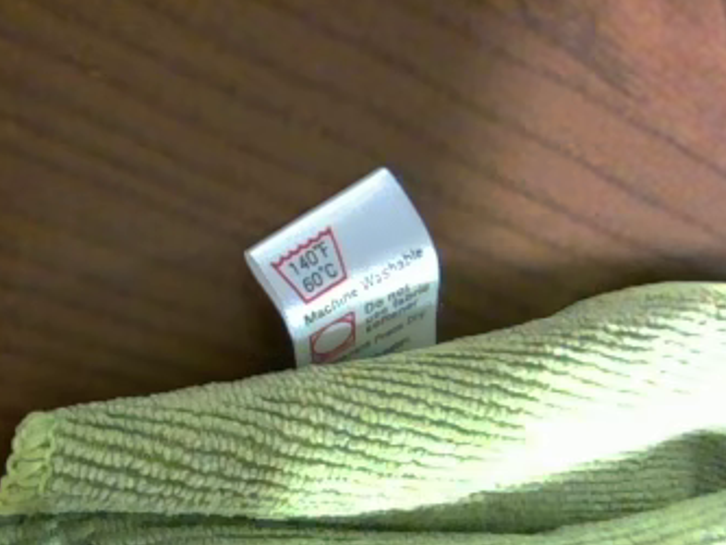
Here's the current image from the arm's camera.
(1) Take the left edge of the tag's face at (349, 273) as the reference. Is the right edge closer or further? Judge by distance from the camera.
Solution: further
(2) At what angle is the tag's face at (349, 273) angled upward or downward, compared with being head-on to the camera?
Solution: down by 17 deg
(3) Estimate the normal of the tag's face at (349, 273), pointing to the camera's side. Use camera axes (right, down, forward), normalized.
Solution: [0.62, 0.24, -0.74]
